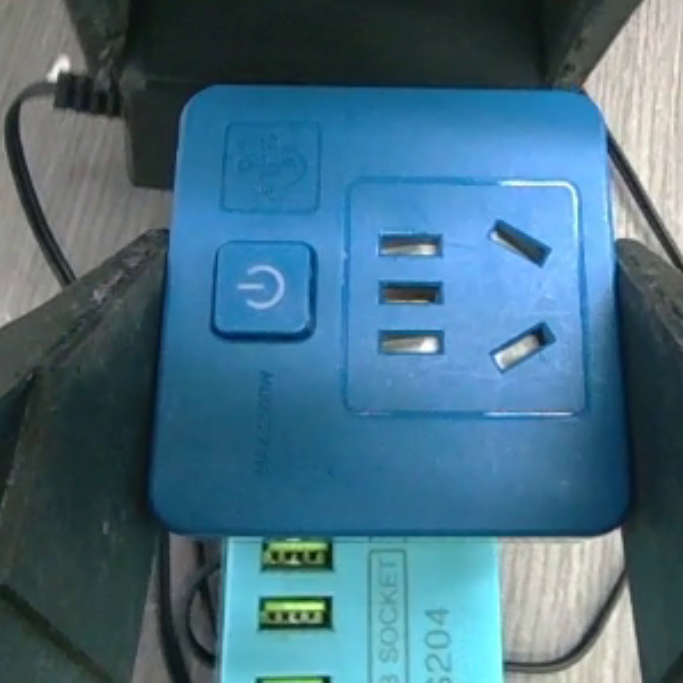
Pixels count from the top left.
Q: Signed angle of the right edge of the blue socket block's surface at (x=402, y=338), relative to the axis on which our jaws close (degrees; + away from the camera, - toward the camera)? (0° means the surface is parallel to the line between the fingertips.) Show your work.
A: Normal (right, down, forward): x=0.00, y=-0.05, z=-1.00
Line between the fingertips: x=1.00, y=0.01, z=-0.06
Result: 3
